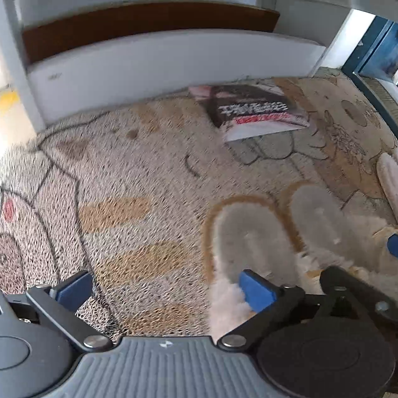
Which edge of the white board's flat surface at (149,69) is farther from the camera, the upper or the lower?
Lower.
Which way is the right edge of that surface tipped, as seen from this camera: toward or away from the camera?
Away.
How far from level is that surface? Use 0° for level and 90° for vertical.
87 deg.
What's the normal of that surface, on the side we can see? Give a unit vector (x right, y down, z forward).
[0.51, 0.81, -0.29]
